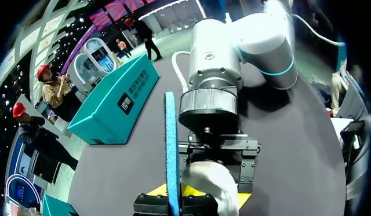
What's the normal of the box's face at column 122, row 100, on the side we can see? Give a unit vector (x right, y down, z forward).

(0.92, -0.12, -0.36)

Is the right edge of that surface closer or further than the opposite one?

further

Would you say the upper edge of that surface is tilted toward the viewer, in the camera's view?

no

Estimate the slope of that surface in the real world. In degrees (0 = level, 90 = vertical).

90 degrees

